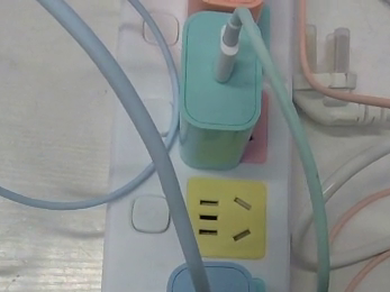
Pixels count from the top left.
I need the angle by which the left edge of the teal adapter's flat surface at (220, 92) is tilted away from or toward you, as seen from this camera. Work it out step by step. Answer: Normal (right, down, forward): [0.05, -0.30, -0.95]
Result: toward me by 7°
